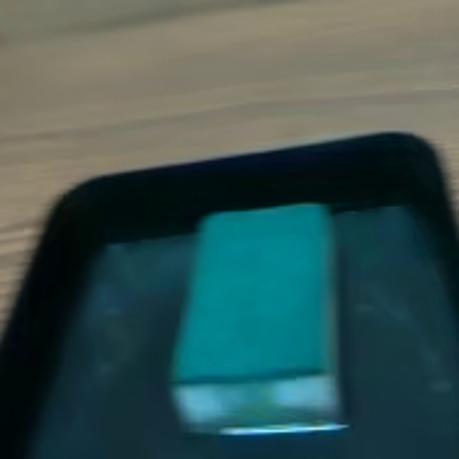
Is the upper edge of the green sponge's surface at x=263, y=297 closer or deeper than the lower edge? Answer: deeper
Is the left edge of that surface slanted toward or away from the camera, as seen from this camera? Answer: away
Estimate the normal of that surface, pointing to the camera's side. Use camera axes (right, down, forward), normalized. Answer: x=-0.21, y=-0.75, z=-0.63
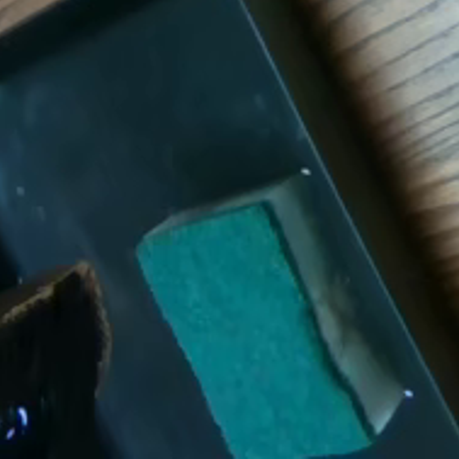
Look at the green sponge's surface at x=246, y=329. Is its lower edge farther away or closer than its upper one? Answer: farther away
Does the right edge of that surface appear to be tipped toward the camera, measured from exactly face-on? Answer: yes
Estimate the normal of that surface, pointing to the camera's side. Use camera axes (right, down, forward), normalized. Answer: x=-0.50, y=0.43, z=-0.75
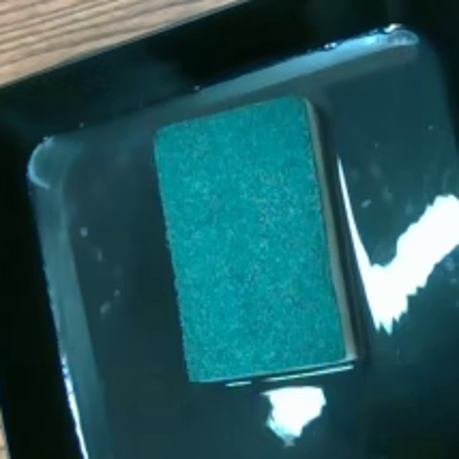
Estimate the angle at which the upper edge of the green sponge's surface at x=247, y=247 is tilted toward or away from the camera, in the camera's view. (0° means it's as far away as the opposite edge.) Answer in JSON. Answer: {"direction": "away", "degrees": 5}
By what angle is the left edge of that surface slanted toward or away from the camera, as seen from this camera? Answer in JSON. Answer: {"direction": "away", "degrees": 16}
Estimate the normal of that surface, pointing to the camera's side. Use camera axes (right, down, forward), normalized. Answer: x=-0.29, y=-0.11, z=-0.95
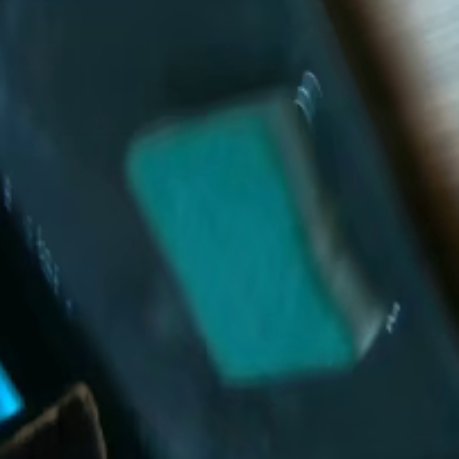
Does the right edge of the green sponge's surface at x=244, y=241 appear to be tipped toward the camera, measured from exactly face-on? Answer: yes
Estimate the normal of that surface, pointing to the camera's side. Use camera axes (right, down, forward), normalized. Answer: x=-0.47, y=0.44, z=-0.77
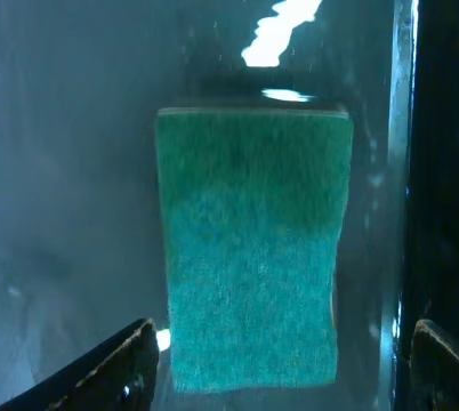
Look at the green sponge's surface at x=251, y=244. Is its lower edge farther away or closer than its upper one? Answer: farther away
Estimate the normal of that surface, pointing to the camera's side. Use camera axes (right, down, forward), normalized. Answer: x=-0.05, y=0.28, z=-0.96
